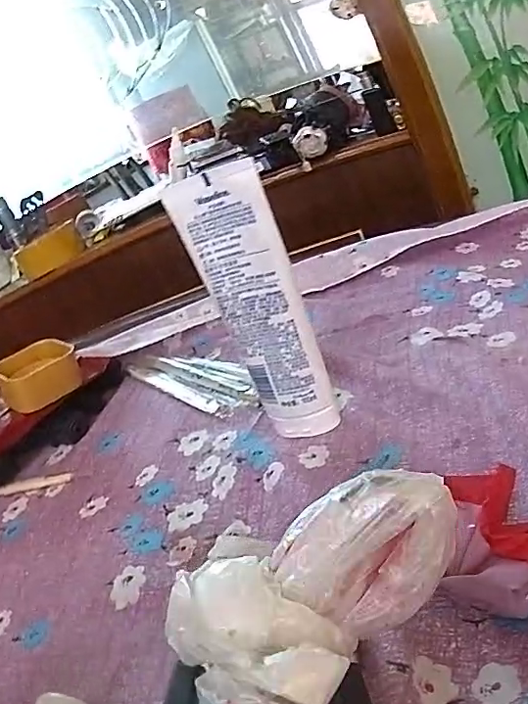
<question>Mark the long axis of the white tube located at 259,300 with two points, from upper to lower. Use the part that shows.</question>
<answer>202,167 and 314,436</answer>
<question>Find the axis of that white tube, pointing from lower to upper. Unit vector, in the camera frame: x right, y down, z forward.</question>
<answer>(-0.37, -0.89, -0.28)</answer>
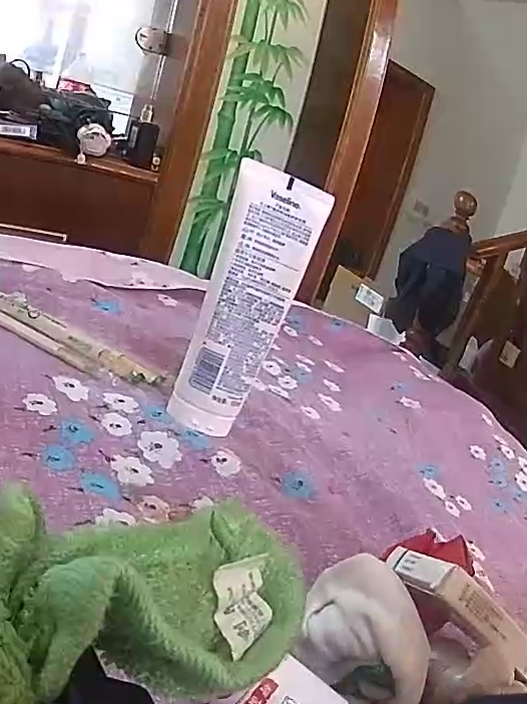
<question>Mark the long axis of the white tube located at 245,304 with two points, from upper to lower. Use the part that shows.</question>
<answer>289,174 and 192,432</answer>
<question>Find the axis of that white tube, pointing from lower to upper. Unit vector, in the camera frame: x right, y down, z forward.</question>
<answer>(0.41, -0.90, -0.17)</answer>
